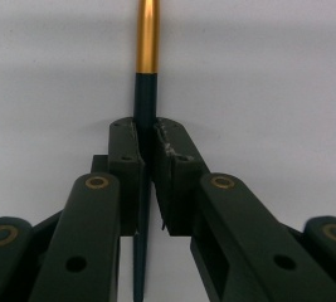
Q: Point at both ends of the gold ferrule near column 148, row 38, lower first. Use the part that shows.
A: column 146, row 73 and column 150, row 0
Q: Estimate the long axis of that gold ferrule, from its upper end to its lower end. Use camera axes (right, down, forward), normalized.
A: (-0.09, 0.94, 0.34)
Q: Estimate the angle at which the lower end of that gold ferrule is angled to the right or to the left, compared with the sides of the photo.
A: To the left by 3 deg.
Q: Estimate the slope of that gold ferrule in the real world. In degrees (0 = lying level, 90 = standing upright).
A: 2 deg.
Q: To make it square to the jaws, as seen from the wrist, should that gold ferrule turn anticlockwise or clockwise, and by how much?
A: Turn it anticlockwise by 2 deg.
